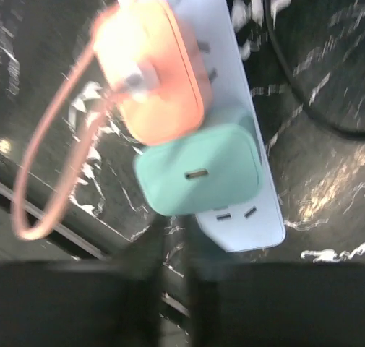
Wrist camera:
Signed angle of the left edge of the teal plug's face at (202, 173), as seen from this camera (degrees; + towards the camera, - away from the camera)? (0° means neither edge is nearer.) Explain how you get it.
Normal (right, down, forward): (-0.17, 0.38, -0.91)
Result: -7
